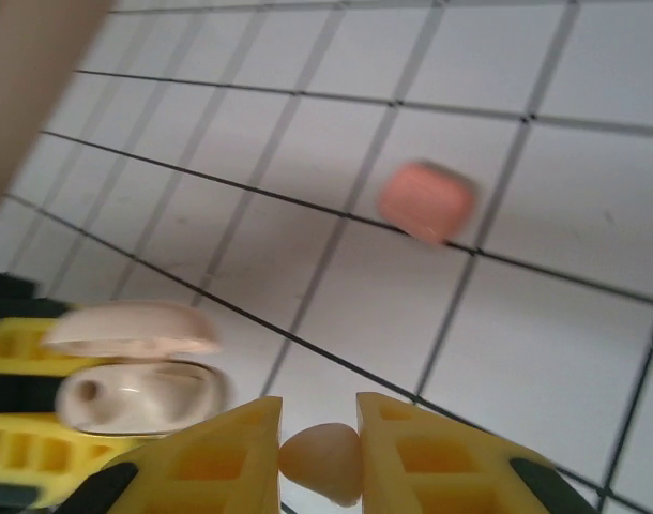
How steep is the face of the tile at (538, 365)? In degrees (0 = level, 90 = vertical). 0 degrees.
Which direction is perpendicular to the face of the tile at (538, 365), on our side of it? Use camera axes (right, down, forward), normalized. (-0.41, -0.33, -0.85)
